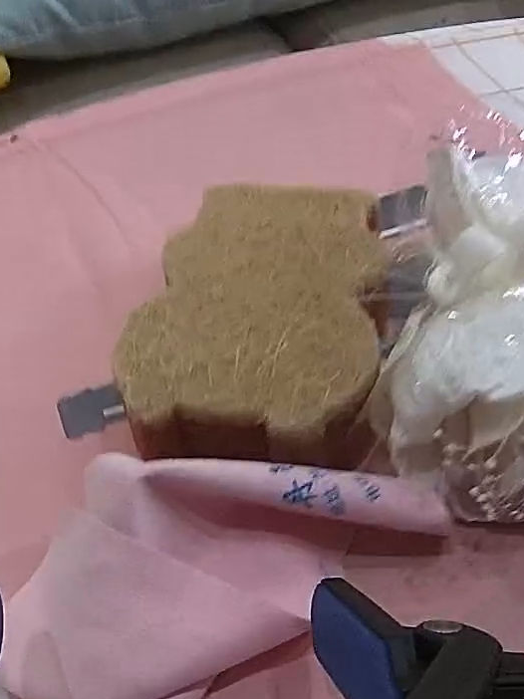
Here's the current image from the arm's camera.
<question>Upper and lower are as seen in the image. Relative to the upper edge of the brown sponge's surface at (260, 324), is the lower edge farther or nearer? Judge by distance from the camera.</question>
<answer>nearer</answer>
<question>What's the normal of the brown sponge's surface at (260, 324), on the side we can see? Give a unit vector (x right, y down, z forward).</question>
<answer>[-0.09, -0.73, -0.68]</answer>
